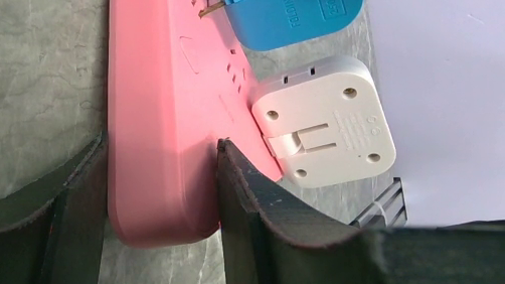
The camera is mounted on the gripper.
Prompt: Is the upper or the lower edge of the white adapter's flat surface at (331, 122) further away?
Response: the lower edge

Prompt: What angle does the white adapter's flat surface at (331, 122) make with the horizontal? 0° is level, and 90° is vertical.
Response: 80°

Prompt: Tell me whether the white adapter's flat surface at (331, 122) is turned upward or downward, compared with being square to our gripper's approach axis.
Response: upward

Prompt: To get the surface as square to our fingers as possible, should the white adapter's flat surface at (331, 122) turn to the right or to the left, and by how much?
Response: turn it to the right by 16°

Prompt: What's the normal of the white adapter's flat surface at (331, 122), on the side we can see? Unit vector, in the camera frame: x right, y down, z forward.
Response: (-0.15, 0.64, -0.75)

